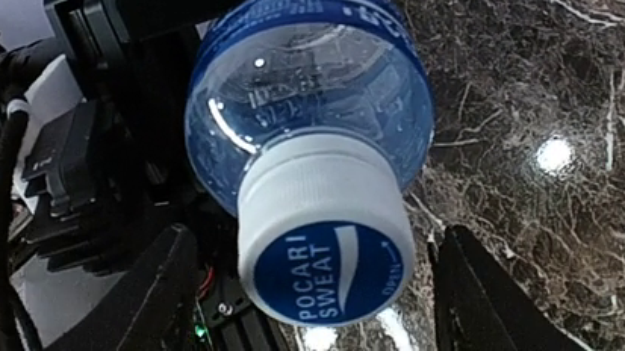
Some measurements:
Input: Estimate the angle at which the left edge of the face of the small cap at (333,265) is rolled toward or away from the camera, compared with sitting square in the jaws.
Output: Toward the camera by 2°
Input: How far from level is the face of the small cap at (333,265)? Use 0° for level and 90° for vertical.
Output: 64°
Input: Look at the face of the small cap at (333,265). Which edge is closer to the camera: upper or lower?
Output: The upper edge
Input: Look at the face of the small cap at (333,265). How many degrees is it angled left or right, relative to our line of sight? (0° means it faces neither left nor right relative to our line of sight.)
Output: Right by 4°
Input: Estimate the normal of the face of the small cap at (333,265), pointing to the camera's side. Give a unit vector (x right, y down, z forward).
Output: [0.02, 0.57, -0.82]
